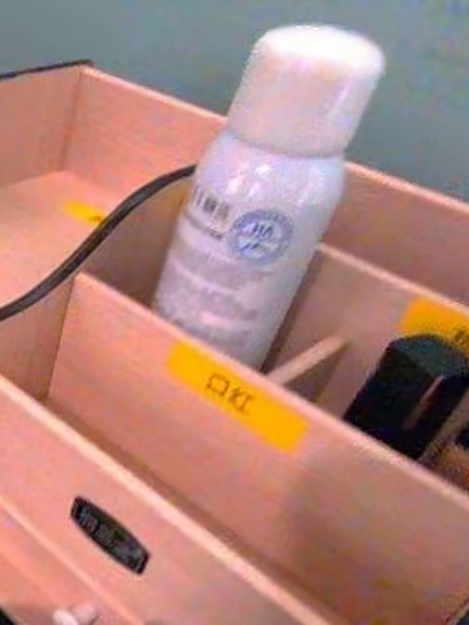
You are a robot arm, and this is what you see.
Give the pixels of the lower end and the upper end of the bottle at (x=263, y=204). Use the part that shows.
(x=208, y=354) and (x=330, y=26)
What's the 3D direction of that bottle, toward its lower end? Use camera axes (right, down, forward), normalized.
[-0.29, 0.88, 0.38]
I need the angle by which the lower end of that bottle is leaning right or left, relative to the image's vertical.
Left by 20°.
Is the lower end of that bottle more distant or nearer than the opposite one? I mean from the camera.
More distant.
